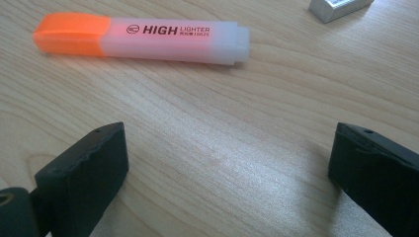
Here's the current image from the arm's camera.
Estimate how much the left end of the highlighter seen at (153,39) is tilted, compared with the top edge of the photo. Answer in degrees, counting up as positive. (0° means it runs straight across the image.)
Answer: 4
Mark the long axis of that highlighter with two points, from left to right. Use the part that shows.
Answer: (31,30) and (249,46)
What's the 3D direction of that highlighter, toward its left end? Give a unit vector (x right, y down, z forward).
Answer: x=-0.99, y=-0.10, z=0.05
